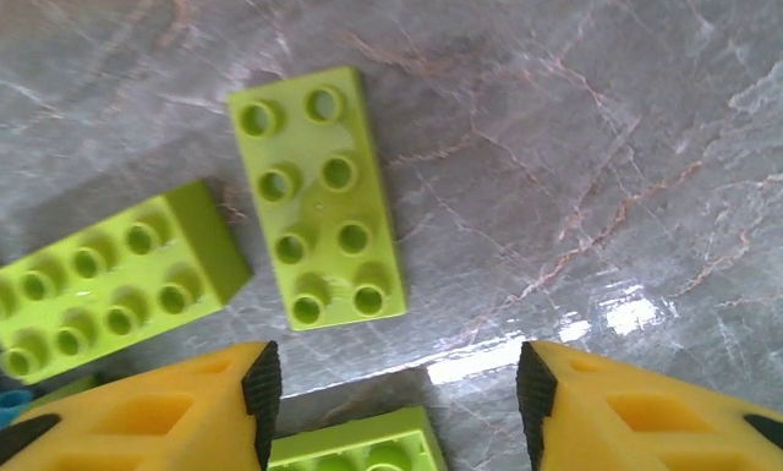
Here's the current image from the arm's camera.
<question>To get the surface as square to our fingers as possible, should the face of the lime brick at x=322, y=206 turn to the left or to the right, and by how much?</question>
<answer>Turn it right by 5°.</answer>
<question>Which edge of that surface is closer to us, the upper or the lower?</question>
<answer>Upper.</answer>
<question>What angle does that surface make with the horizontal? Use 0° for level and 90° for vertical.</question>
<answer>2°.</answer>
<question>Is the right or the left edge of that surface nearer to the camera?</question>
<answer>Right.</answer>
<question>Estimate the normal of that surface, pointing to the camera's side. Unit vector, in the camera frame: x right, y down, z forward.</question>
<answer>x=-0.10, y=0.28, z=-0.95</answer>
